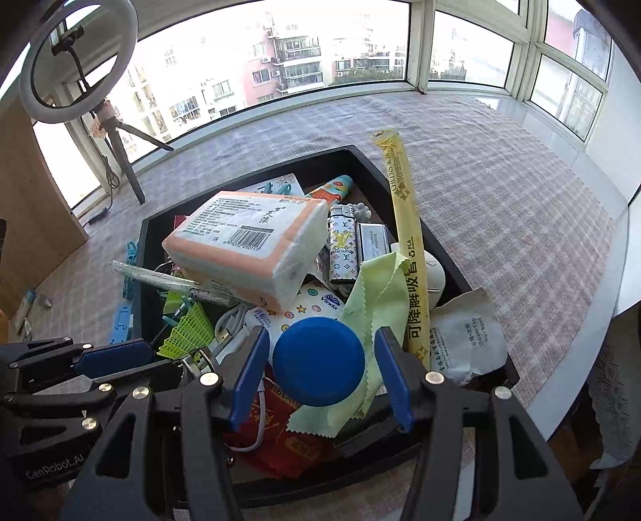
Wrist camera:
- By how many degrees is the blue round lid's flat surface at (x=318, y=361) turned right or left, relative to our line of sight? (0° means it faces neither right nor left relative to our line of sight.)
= 0°
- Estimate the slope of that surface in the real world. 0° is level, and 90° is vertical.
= 16°
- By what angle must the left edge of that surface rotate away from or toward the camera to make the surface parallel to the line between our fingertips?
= turn it away from the camera by 1°
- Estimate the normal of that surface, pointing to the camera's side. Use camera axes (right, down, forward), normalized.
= x=0.01, y=-0.30, z=-0.95
